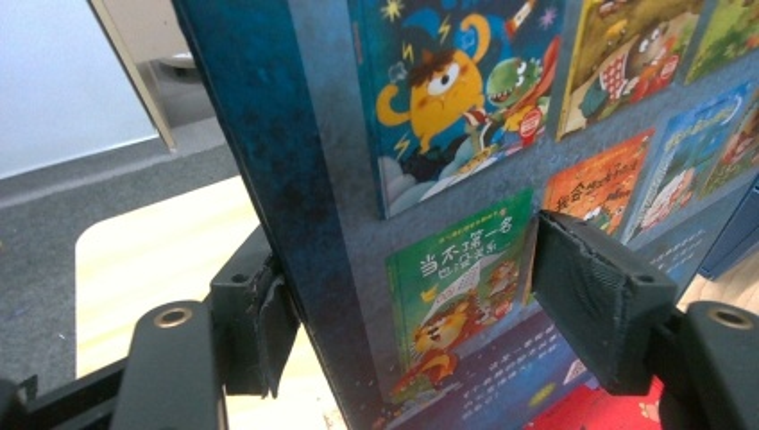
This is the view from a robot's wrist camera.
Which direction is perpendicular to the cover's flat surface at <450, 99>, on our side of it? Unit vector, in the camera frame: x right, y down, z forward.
(0.43, 0.48, -0.77)
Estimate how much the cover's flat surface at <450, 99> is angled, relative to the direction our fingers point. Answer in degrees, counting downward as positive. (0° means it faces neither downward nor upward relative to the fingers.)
14
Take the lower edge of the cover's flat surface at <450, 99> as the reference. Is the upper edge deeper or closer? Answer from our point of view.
closer
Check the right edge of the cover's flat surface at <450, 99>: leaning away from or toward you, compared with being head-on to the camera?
away
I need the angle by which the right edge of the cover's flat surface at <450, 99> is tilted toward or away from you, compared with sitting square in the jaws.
25° away
